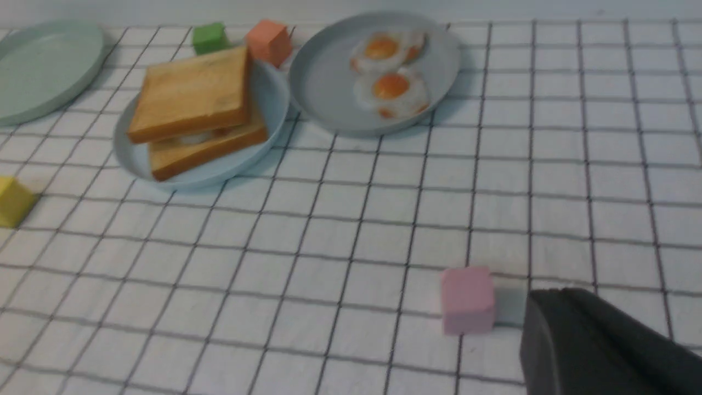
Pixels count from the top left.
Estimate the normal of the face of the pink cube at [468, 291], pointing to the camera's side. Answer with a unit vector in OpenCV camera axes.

(-0.16, -0.61, -0.78)

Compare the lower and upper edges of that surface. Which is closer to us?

the lower edge

